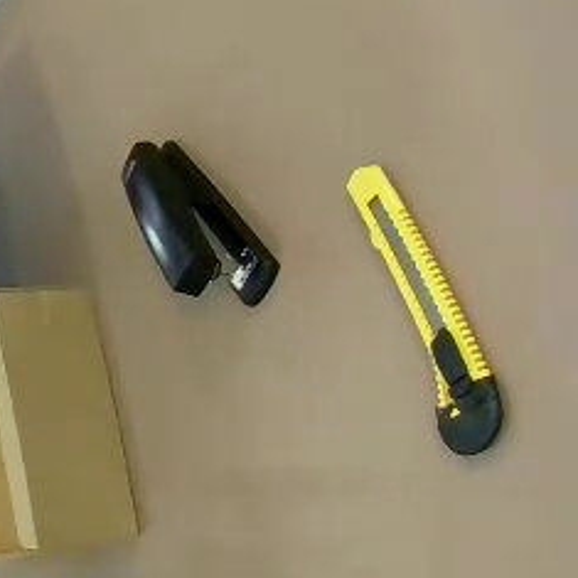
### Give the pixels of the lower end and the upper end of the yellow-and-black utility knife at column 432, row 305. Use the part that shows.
column 488, row 447 and column 364, row 167

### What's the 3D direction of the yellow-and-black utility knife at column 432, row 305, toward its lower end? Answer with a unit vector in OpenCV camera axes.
[0.38, 0.86, -0.35]

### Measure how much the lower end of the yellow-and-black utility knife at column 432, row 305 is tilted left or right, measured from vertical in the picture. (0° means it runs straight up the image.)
right by 24°

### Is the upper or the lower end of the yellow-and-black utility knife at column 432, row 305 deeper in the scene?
upper

